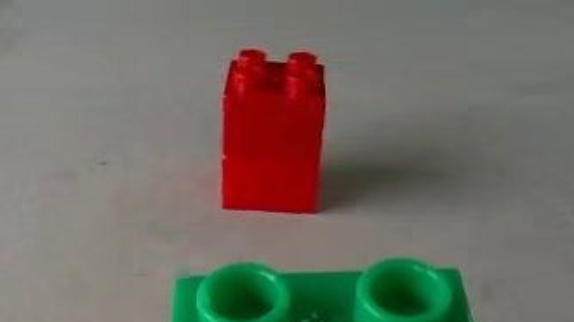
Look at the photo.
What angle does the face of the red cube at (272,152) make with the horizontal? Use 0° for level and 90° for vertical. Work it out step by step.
Normal (right, down, forward): x=-0.07, y=0.36, z=-0.93
Up: x=0.02, y=-0.89, z=-0.45
Result: 85 degrees
